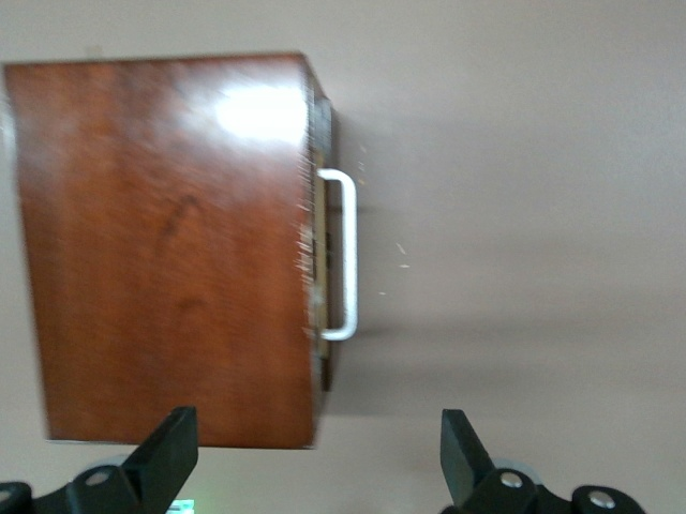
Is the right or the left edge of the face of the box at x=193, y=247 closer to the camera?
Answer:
Right.
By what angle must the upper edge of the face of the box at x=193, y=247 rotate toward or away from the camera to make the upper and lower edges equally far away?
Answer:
Turn it away from the camera by 7°.
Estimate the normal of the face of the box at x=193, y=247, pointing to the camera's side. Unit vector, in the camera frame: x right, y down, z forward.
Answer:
x=-0.07, y=0.13, z=-0.99
